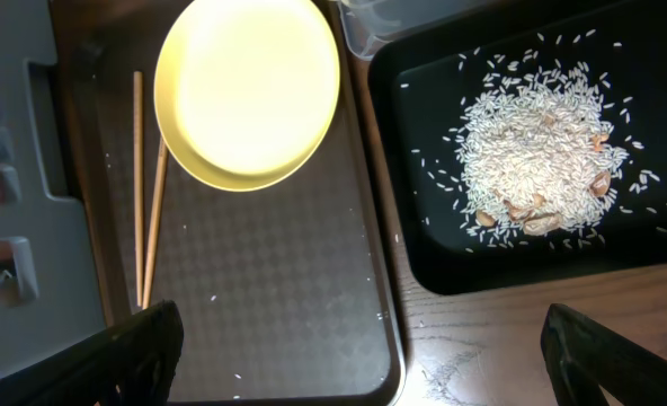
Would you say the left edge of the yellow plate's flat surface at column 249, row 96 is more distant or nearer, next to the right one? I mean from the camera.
more distant

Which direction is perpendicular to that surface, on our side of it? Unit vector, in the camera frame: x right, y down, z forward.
x=-0.33, y=0.05, z=-0.94

